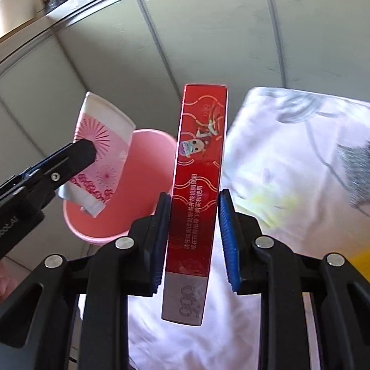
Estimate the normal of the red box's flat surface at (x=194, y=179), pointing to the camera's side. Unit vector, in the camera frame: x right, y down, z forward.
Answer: (-0.08, -0.02, -1.00)
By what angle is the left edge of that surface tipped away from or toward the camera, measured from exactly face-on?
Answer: Away by 2 deg.
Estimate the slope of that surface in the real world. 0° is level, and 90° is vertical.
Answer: 38 deg.
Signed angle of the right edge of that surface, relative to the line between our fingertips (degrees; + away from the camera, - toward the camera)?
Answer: -3
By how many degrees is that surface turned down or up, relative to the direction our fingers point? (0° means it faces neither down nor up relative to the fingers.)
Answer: Up by 27 deg.
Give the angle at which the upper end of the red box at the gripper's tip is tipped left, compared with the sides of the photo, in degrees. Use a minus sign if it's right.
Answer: -6
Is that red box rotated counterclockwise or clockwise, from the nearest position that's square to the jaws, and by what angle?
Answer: Clockwise by 6 deg.
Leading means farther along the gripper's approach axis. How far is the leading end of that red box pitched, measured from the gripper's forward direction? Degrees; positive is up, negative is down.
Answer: 63
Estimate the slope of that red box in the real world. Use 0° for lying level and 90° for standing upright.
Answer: 31 deg.
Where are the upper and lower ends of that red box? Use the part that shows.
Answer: (x=206, y=83) and (x=182, y=325)
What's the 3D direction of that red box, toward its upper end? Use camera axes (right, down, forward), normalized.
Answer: (0.10, -0.99, 0.02)
